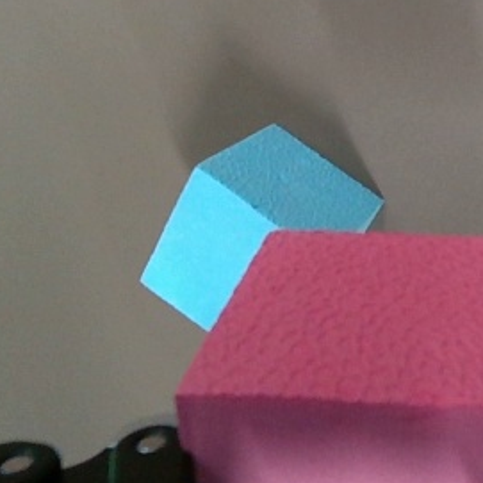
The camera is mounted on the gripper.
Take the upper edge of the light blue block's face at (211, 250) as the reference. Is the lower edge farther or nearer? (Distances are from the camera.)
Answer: Farther
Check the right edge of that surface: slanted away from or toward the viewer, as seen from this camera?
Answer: Toward
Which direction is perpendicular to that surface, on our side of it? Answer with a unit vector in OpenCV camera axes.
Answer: (-0.49, 0.43, -0.76)
